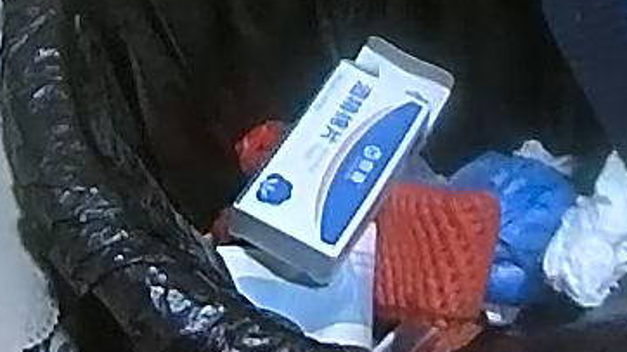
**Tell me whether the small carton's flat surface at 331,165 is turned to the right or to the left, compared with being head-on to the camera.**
right

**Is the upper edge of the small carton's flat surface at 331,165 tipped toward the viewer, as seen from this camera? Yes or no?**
no

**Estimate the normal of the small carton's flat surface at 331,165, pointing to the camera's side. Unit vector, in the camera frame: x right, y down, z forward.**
(0.17, -0.46, -0.87)

